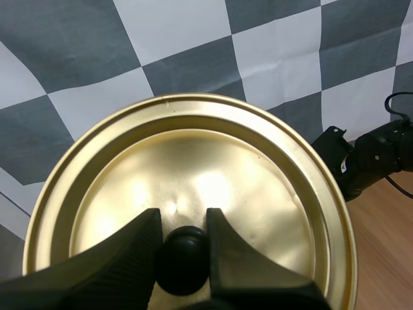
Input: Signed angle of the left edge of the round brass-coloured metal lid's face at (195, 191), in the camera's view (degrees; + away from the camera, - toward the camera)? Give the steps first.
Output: Normal (right, down, forward): x=-0.02, y=-0.21, z=-0.98
Result: 4
